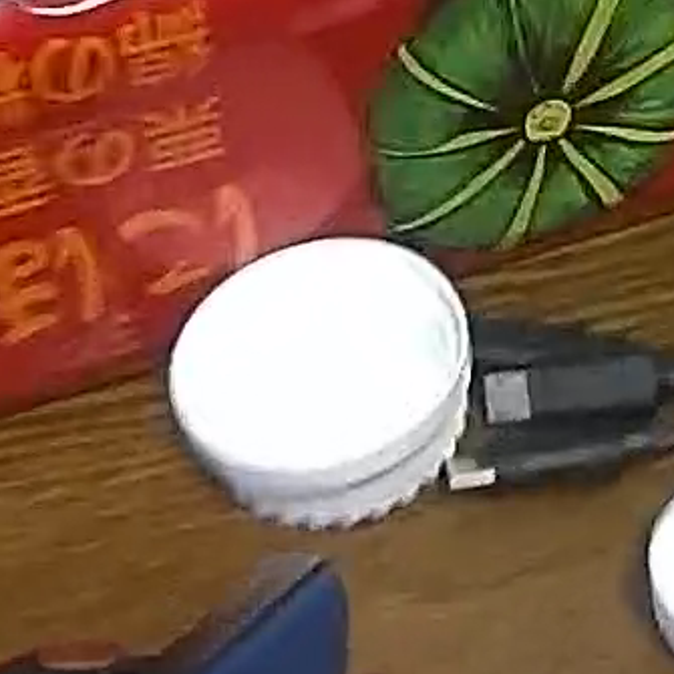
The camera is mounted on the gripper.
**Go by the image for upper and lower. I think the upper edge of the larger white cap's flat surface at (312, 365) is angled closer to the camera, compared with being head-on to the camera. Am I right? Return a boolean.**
false

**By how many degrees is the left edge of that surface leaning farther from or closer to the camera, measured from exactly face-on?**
farther by 14 deg

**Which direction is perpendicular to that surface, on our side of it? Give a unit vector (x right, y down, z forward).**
[-0.17, -0.64, -0.75]

